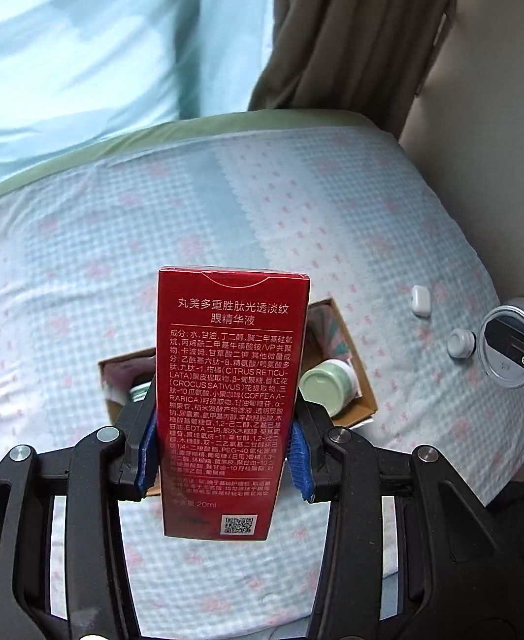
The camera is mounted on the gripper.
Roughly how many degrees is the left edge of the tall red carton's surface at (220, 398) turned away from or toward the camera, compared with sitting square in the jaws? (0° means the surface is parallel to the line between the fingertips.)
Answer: 0°
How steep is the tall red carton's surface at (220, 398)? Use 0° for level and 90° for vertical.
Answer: 27°
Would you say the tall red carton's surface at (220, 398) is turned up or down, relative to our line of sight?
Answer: down
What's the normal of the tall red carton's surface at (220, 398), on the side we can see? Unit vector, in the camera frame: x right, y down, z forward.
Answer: x=0.13, y=0.18, z=-0.97
